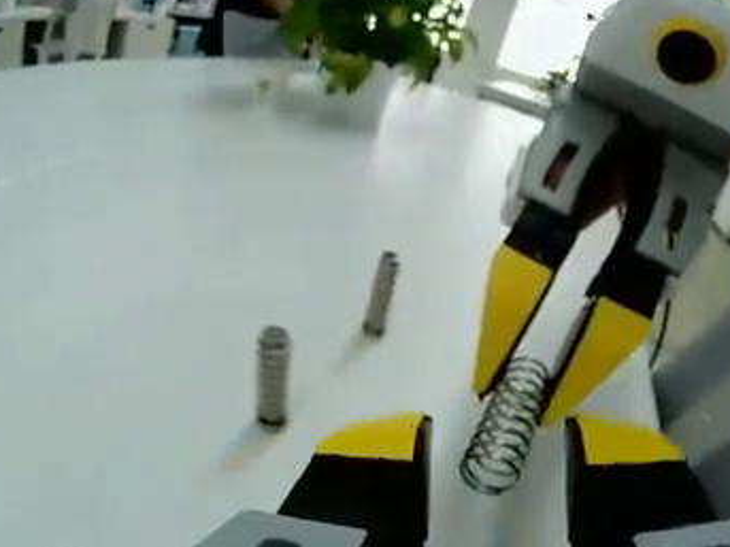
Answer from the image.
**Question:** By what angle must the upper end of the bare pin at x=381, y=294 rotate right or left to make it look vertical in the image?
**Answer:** Turn it 15° left.

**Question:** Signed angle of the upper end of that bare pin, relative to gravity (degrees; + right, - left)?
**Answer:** 2

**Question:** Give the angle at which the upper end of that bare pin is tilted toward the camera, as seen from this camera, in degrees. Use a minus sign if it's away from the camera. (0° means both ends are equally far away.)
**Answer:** 33

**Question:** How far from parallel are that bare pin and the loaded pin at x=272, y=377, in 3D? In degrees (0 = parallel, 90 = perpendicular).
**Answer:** 1°.

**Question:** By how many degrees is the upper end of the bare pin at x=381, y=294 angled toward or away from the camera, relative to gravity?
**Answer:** 0°.

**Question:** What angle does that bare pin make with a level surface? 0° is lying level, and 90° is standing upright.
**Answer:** 88°.

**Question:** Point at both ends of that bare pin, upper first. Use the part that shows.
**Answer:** x=392, y=251 and x=370, y=337

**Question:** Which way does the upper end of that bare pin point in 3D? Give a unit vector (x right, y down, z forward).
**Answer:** x=0.21, y=-0.83, z=-0.51

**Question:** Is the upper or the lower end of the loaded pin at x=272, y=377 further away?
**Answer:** Lower.

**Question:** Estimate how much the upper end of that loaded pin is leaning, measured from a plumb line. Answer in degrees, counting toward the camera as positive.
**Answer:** 2

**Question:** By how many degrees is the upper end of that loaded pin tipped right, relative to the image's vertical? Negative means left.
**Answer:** 1

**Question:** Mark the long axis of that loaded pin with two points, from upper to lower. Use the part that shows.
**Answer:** x=274, y=326 and x=272, y=428

